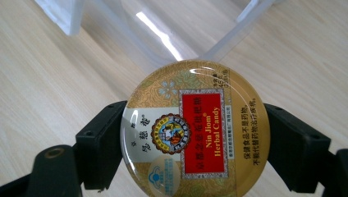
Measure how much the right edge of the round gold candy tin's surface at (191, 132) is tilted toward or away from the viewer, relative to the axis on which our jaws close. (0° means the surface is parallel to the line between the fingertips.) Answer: 1 degree away.
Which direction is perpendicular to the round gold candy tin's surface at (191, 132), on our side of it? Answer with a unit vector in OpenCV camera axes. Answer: (0.03, -0.11, -0.99)
